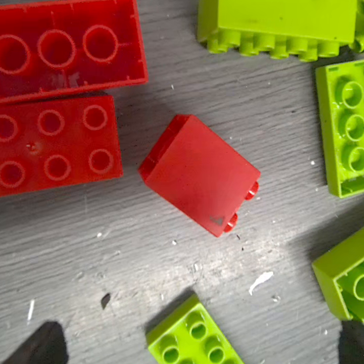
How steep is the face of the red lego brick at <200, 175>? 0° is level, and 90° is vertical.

1°

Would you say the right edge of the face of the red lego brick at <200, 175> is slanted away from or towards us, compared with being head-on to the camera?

away

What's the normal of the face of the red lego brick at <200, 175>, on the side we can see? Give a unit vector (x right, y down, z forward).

[0.23, 0.21, -0.95]

